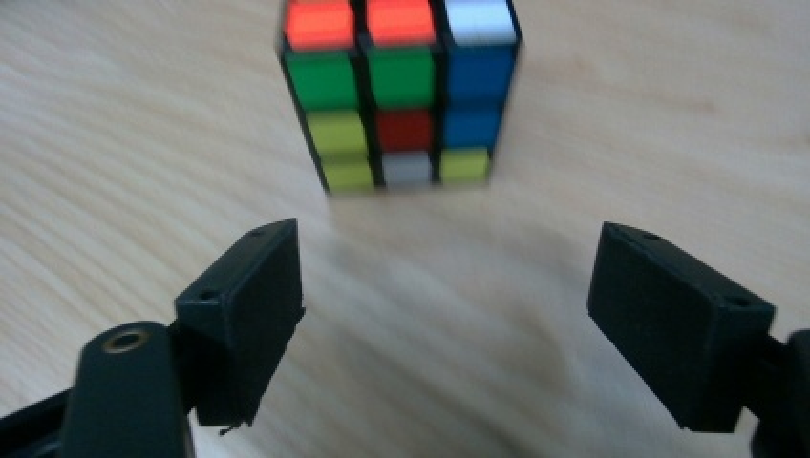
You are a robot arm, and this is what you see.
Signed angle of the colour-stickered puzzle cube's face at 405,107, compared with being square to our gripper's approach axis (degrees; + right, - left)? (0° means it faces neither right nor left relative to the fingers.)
6
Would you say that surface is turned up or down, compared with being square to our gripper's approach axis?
down
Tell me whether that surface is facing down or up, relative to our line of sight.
down
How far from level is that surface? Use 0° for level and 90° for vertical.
89 deg
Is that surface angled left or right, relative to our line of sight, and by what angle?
6 deg right
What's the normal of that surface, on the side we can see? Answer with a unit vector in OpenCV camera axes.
(0.07, 0.86, -0.50)
